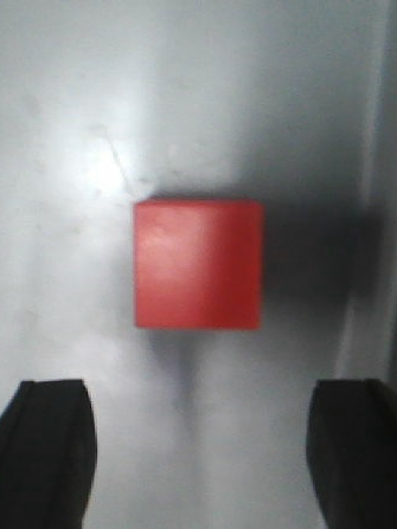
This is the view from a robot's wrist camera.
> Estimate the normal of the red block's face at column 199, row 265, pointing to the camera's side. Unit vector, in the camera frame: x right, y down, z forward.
[-0.08, 0.12, -0.99]
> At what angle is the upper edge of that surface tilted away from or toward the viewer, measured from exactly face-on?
7° toward the viewer.
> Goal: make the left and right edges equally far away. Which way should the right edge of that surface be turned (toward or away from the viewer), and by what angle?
Turn it 4° away from the viewer.
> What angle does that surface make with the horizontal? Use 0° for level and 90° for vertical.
3°.
